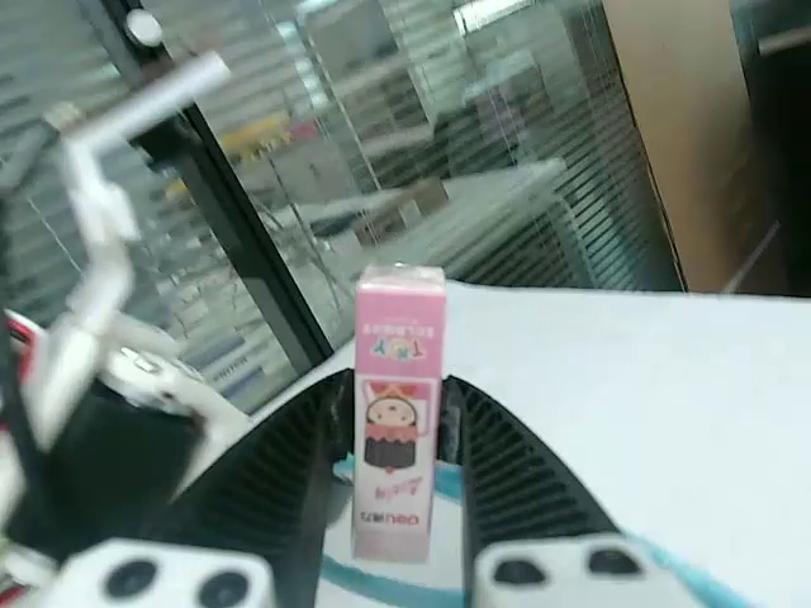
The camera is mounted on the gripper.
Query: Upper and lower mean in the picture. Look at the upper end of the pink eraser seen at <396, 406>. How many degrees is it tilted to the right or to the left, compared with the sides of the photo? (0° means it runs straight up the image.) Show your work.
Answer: Ends: upper <398, 265>; lower <394, 561>
Result: Right by 1°.
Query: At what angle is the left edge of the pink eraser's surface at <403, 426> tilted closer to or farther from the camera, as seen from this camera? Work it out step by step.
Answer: Normal (right, down, forward): [-0.10, 0.30, -0.95]
Result: Farther by 7°.
